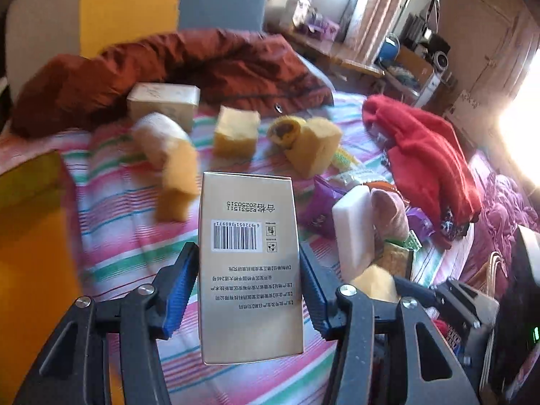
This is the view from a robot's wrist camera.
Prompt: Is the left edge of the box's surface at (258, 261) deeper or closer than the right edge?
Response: Closer

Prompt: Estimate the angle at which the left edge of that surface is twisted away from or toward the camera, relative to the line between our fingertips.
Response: 13 degrees toward

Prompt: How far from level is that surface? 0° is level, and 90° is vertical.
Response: 14 degrees

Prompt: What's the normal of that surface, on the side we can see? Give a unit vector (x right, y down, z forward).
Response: [0.34, -0.33, -0.88]

